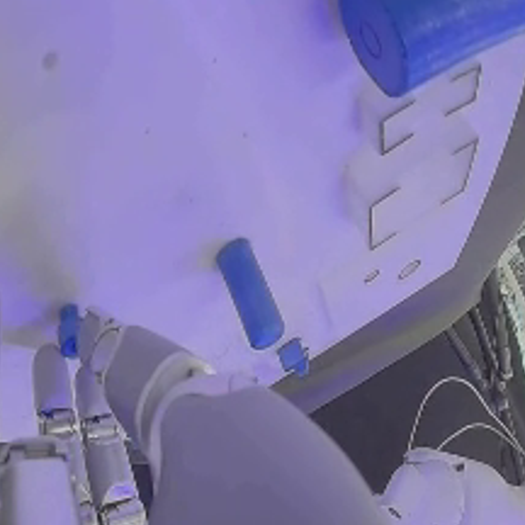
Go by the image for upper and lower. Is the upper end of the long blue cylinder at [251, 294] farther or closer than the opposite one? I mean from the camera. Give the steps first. Ends: upper [228, 245]; lower [273, 344]
Axis, lower to upper (right, down, forward): x=-0.45, y=-0.74, z=0.51
Result: farther
